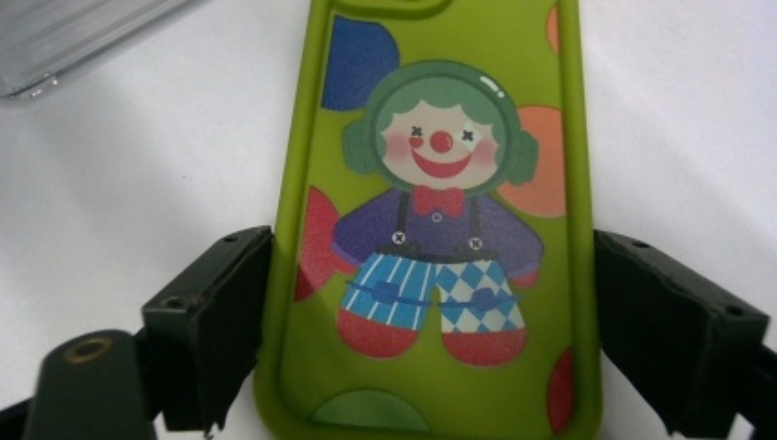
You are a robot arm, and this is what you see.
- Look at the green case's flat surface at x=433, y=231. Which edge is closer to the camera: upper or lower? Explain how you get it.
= Normal (right, down, forward): x=-0.01, y=-0.28, z=-0.96
Result: lower
